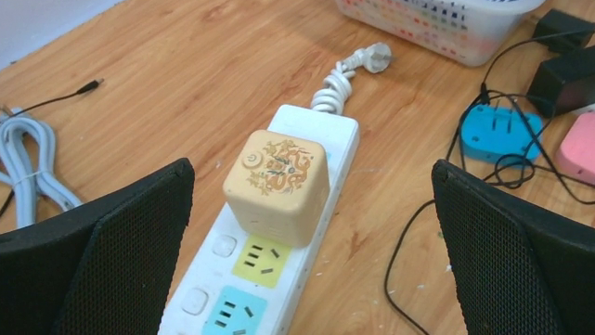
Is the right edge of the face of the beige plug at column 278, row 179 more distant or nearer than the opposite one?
nearer

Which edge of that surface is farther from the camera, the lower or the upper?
upper

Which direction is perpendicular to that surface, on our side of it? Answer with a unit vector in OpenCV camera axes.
x=-0.11, y=-0.53, z=-0.84

